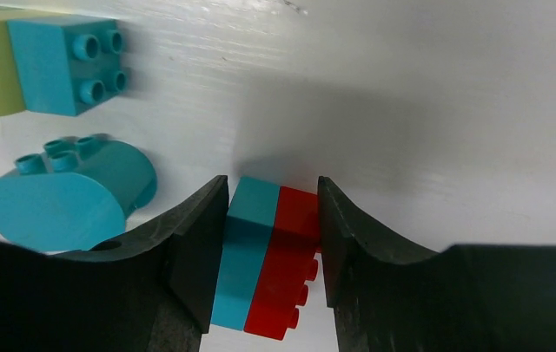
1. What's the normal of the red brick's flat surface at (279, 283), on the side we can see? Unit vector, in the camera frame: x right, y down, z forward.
(-0.08, 0.46, -0.89)
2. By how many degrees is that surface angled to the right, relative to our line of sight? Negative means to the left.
-6
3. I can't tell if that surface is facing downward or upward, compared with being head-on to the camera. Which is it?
downward
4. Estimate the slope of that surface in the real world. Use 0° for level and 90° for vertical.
2 deg
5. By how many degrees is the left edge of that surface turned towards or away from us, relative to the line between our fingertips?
away from us by 3 deg
